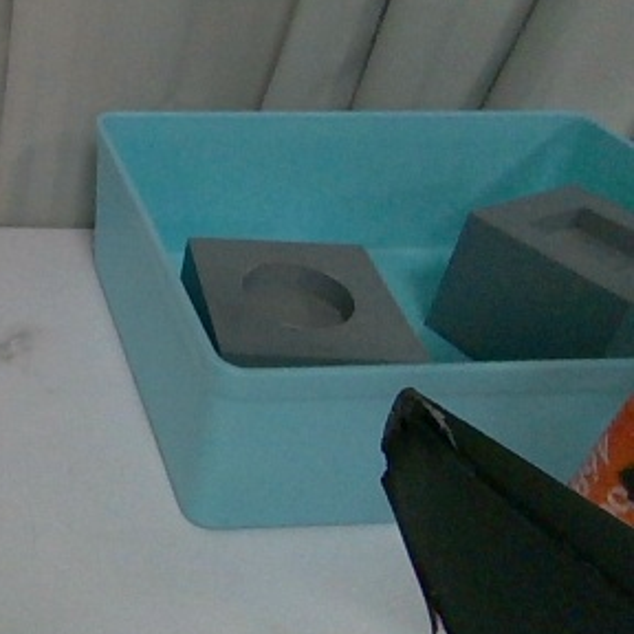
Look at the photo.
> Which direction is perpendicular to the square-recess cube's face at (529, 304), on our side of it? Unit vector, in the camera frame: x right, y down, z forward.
[-0.69, 0.24, -0.69]
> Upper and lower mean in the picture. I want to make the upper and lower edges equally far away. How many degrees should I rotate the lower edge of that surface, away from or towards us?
turn it towards us by 16 degrees
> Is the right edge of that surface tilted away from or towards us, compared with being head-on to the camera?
towards
